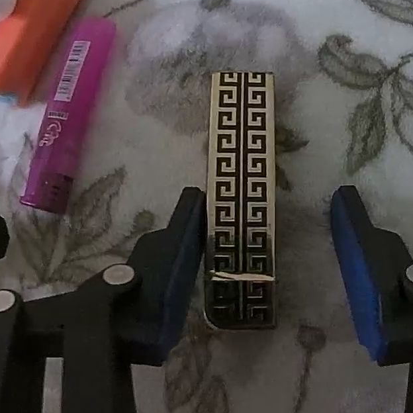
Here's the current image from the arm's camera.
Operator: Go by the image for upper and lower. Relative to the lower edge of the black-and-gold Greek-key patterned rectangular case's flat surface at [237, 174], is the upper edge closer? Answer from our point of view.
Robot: No
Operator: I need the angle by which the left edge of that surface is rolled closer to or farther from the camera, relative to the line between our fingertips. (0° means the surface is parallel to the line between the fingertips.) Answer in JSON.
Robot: {"direction": "closer", "degrees": 1}
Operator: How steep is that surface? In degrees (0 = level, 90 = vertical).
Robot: 10°
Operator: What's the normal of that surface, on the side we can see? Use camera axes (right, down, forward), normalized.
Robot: x=-0.11, y=-0.22, z=-0.97
